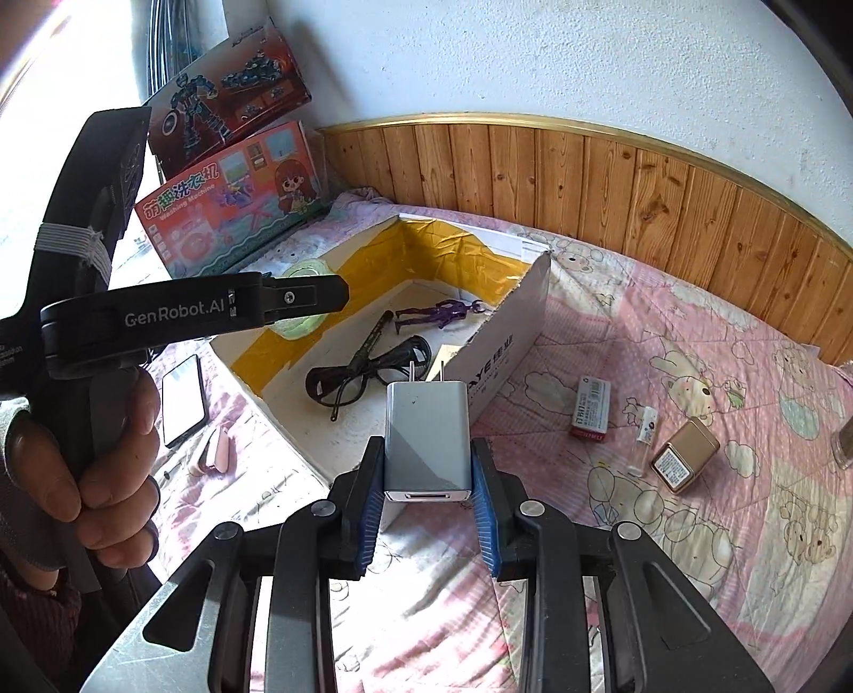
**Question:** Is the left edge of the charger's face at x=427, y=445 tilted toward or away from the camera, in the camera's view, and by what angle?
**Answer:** Away from the camera by 2 degrees

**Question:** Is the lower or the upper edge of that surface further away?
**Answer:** The upper edge

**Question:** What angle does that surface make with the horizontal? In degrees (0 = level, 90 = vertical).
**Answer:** 15 degrees

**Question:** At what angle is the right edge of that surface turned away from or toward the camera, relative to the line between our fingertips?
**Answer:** Toward the camera by 2 degrees

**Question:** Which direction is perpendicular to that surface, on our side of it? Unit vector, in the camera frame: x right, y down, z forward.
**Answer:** [-0.04, -0.50, -0.86]

